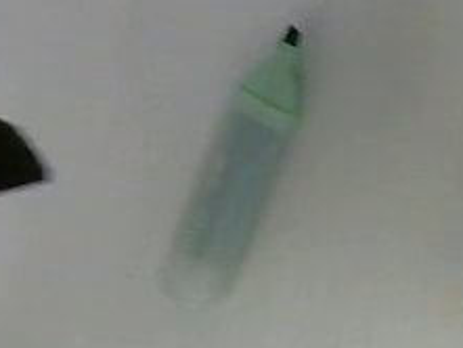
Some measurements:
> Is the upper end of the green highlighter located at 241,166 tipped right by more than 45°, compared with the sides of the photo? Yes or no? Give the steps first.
Ends: upper 295,27; lower 188,304
Result: No
